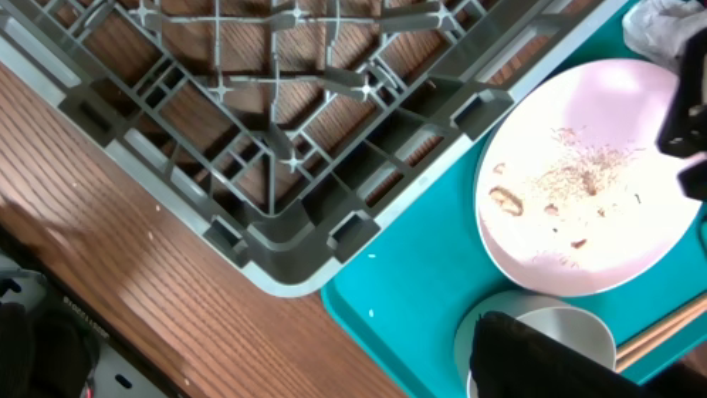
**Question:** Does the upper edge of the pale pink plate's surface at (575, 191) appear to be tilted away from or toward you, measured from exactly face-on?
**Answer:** Toward me

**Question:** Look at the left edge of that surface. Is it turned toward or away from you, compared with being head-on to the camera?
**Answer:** Toward me

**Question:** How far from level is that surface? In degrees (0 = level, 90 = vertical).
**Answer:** 2°

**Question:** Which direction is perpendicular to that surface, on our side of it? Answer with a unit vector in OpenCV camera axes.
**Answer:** (0.24, 0.33, -0.91)

